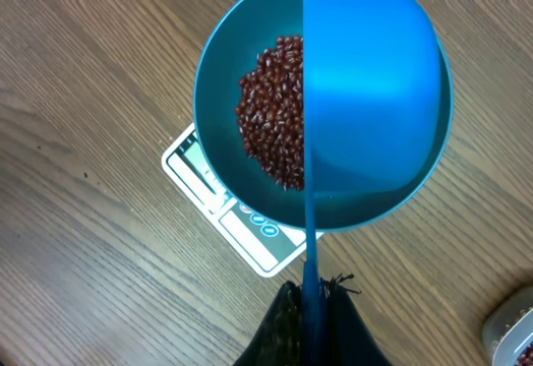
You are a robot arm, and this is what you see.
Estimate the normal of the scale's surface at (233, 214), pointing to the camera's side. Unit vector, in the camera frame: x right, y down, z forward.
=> x=-0.28, y=0.11, z=-0.95
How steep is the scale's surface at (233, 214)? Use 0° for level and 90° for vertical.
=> 6 deg
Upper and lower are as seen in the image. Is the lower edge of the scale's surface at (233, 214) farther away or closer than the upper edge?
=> Farther away
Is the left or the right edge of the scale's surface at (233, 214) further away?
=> The left edge
